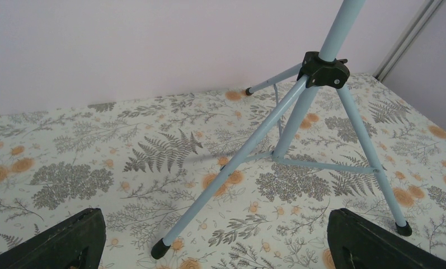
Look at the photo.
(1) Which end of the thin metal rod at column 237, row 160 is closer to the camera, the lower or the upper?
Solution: The upper end.
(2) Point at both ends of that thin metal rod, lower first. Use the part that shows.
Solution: column 164, row 243 and column 308, row 77
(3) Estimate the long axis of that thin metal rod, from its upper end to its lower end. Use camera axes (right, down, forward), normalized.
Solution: [-0.64, 0.76, 0.12]
